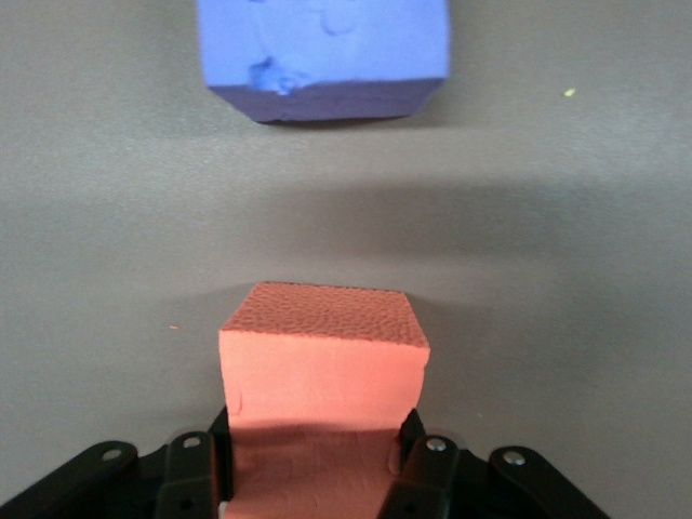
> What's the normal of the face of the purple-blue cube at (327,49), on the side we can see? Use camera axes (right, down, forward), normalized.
[0.00, 0.23, -0.97]
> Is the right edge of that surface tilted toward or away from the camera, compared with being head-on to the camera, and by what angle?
Toward by 2°.
